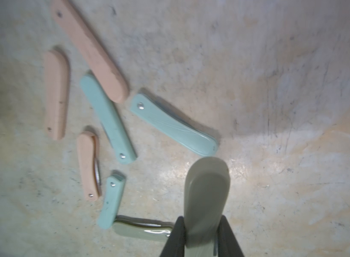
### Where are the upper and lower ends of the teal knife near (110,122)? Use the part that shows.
(87,74) and (130,163)

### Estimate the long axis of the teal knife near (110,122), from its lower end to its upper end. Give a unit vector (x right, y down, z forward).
(-0.38, -0.92, -0.08)

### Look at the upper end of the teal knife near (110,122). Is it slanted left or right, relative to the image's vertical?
left

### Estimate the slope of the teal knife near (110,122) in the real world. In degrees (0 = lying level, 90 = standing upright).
2 degrees

